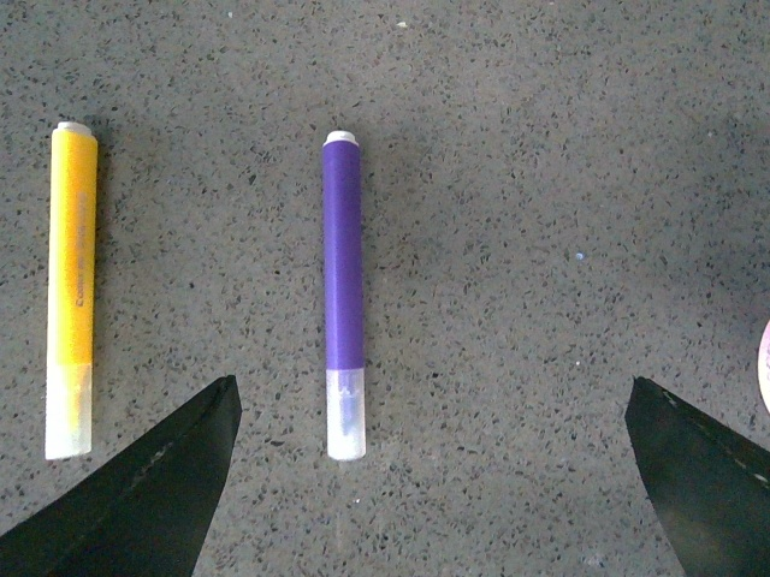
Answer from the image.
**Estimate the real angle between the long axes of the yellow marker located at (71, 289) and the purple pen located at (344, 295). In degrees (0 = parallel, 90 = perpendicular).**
2°.

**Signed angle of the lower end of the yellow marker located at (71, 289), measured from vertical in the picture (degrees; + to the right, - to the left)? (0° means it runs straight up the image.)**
-1

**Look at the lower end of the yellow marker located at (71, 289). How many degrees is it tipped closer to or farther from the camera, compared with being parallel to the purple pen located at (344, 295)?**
Farther by 1°.

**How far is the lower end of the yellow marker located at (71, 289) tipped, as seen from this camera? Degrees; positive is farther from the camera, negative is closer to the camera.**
-5

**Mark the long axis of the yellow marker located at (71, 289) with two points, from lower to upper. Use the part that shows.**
(70, 456) and (73, 122)

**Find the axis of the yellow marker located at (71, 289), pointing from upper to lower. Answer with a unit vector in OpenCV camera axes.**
x=0.03, y=1.00, z=-0.08

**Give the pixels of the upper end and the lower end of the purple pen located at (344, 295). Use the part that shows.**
(339, 131) and (348, 459)

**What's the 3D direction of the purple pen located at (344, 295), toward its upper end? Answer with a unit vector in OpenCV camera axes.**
x=-0.03, y=-0.99, z=0.11

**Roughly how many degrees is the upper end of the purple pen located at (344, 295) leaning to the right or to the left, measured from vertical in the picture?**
Left by 2°.

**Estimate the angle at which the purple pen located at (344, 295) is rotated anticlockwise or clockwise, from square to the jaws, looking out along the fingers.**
Anticlockwise by 4°.

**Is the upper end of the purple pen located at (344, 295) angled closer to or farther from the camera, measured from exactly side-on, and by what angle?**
Farther by 6°.

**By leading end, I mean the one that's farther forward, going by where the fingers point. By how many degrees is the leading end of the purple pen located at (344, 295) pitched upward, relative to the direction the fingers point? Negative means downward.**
55

